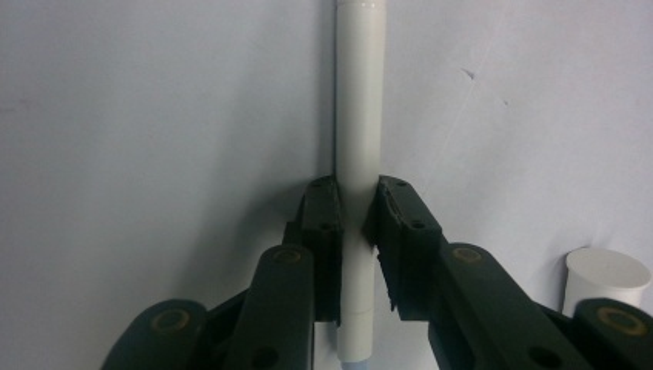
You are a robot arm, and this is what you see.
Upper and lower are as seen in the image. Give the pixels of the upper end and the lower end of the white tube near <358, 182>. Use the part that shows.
<361, 0> and <354, 362>
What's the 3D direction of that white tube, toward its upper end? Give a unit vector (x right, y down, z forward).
[-0.01, -0.96, -0.27]
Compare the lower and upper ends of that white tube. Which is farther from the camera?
The lower end.
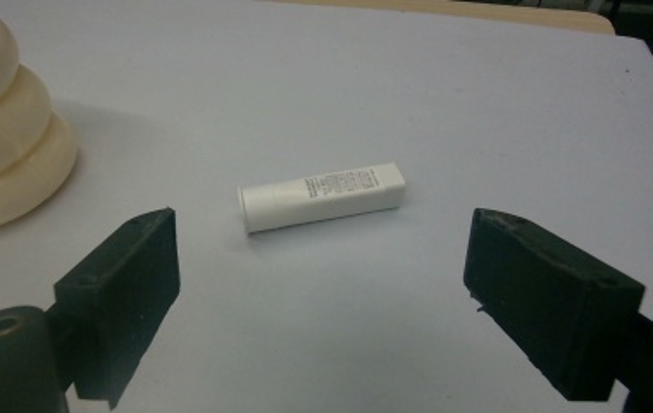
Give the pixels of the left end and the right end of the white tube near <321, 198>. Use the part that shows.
<242, 212> and <404, 183>
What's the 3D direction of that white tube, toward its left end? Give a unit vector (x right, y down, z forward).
[-0.96, 0.18, -0.23]
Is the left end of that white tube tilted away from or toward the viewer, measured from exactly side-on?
Toward the viewer.
